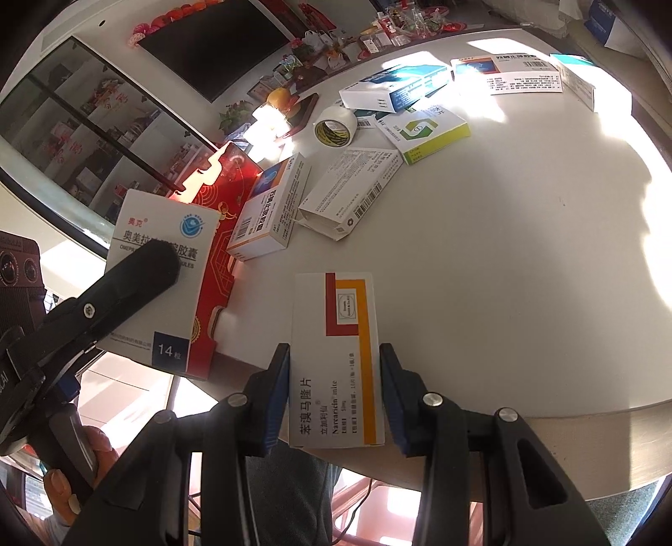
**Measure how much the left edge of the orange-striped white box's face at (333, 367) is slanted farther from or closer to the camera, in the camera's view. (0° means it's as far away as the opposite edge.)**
2 degrees farther from the camera

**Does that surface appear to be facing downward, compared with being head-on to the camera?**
No

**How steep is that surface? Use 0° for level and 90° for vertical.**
31 degrees

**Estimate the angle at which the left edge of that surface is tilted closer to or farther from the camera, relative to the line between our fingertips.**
2 degrees farther from the camera

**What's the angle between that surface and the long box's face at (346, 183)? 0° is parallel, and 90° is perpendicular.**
30 degrees

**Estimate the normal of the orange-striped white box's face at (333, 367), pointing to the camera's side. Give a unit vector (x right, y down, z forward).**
(-0.03, -0.53, -0.85)

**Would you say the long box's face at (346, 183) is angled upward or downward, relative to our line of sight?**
Upward

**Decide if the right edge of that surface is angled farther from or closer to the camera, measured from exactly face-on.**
Closer to the camera

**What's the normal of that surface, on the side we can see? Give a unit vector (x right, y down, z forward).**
(-0.52, -0.45, -0.72)

